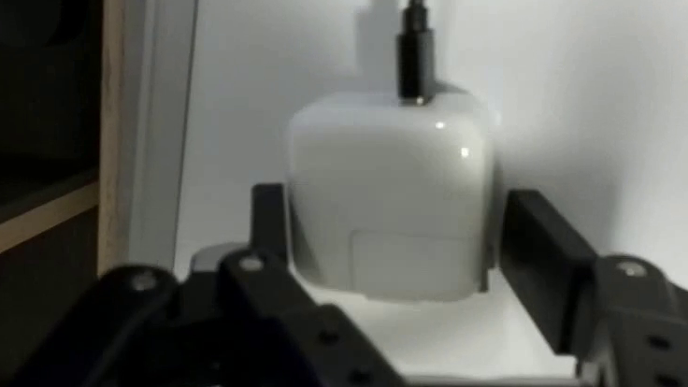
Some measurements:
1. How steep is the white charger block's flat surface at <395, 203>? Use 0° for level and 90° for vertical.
11°
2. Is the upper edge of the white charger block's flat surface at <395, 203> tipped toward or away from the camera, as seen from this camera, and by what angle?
20° toward
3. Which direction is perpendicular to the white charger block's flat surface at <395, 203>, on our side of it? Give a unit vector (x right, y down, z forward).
[-0.16, 0.33, -0.93]
